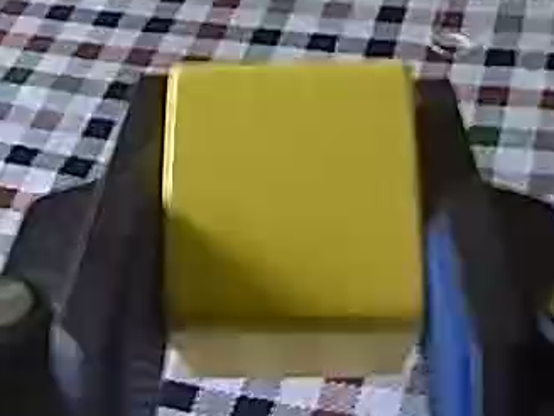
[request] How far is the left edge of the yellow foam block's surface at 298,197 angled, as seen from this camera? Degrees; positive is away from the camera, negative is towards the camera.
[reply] 3
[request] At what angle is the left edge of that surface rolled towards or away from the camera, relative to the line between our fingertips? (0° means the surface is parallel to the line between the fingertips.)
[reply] 4° away.
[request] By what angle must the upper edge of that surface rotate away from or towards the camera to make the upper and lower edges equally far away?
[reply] Turn it 13° towards the camera.
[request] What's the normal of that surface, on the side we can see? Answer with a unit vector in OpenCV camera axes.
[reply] x=-0.06, y=-0.21, z=-0.98
